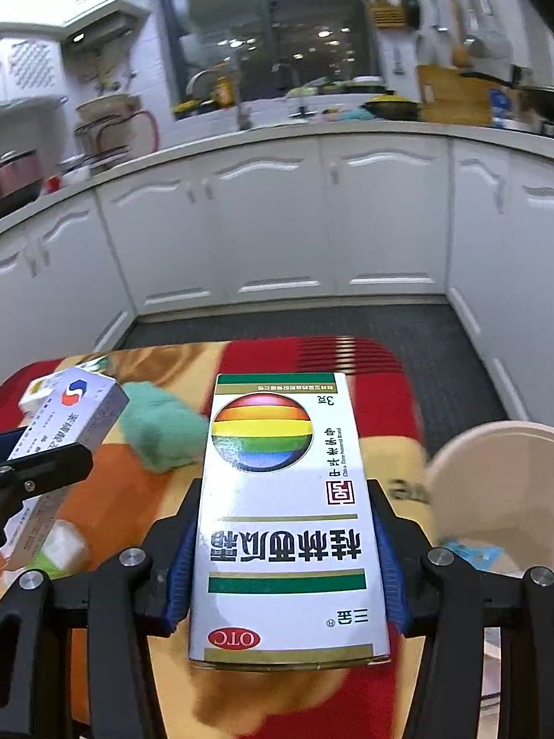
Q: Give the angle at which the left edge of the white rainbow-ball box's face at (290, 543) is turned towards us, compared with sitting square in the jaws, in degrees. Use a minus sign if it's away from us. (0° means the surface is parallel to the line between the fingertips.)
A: -1
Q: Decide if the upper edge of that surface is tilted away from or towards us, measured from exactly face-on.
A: away
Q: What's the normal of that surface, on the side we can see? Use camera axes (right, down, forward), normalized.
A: (-0.01, -0.74, -0.67)
